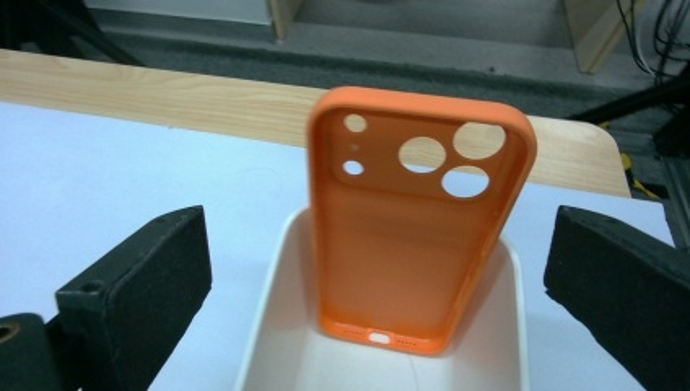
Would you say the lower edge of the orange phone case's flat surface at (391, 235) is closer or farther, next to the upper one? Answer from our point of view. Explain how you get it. Normal (right, down, forward): (-0.19, 0.62, -0.76)
Result: farther
